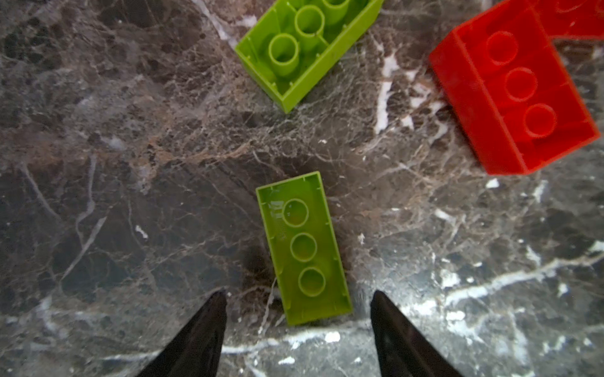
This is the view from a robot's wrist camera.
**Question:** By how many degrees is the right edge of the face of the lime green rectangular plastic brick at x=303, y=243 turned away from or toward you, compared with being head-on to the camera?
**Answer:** 5 degrees toward.

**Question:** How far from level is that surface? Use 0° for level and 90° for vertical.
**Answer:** 3 degrees.

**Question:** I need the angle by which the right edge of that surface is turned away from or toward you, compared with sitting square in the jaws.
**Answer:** 7 degrees toward.

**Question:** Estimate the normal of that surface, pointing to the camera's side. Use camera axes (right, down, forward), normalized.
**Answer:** (-0.08, 0.04, -1.00)

